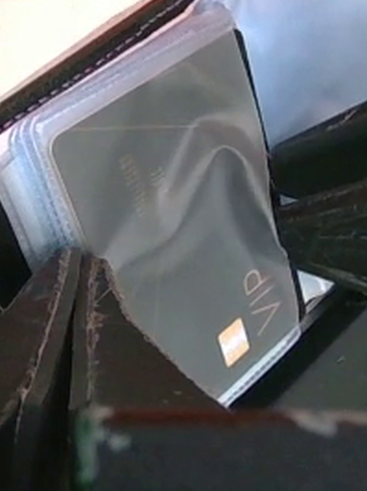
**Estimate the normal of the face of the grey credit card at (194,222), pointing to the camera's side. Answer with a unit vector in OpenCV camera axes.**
x=0.72, y=0.25, z=-0.65

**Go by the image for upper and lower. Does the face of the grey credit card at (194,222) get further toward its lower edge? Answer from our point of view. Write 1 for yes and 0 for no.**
1

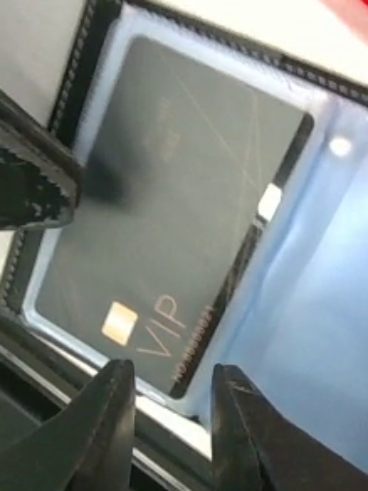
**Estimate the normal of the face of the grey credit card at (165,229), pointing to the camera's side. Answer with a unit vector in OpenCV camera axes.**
x=-0.36, y=0.07, z=-0.93

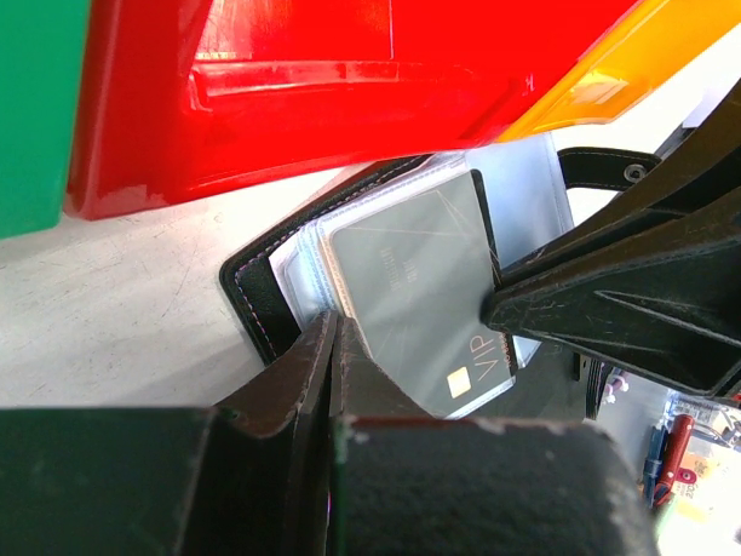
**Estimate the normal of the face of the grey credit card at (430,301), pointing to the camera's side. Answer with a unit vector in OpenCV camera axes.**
x=0.52, y=0.19, z=-0.84

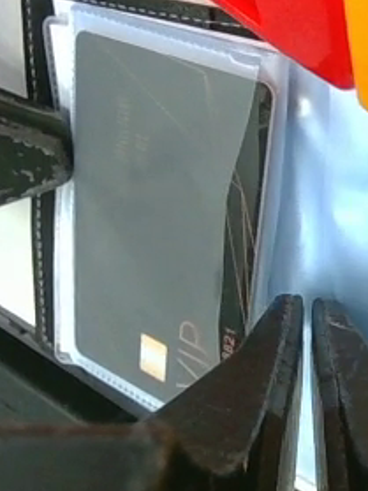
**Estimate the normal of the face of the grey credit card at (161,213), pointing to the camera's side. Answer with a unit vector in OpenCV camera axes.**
x=-0.66, y=0.30, z=-0.69

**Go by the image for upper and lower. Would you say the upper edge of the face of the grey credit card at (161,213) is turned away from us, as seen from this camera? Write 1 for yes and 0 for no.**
0

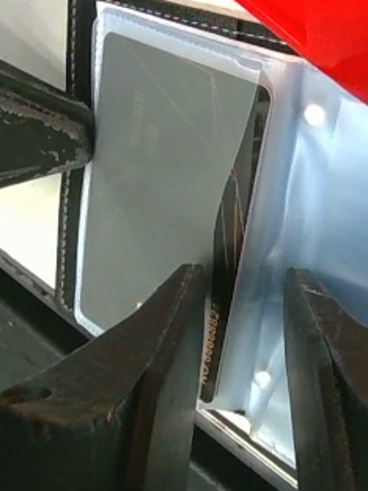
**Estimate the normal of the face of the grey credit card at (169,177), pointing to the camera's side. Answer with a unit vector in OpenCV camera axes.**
x=-0.69, y=0.27, z=-0.68

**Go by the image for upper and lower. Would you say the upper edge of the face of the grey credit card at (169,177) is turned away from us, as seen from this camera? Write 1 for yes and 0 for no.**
0

